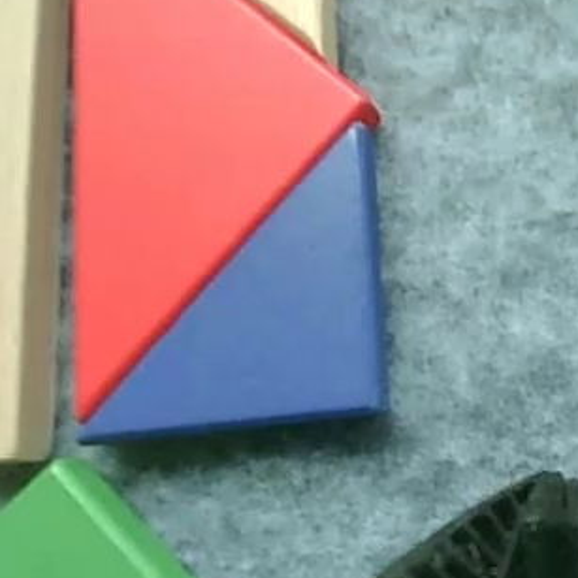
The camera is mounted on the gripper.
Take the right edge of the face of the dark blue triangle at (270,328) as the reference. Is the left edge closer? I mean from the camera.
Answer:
No
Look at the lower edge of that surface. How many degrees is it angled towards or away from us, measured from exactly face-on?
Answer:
10° towards
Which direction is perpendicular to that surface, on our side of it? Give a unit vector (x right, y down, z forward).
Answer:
[-0.37, -0.21, -0.90]
